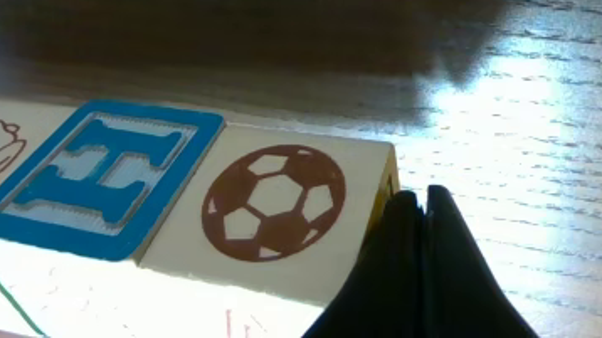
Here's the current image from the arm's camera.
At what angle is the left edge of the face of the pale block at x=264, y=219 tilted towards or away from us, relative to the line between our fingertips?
4 deg away
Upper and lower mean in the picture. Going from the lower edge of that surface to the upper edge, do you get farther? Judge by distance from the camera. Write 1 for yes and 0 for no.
1
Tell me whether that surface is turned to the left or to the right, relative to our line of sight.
left
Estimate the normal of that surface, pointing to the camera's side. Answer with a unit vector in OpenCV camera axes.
x=-0.21, y=-0.57, z=-0.79
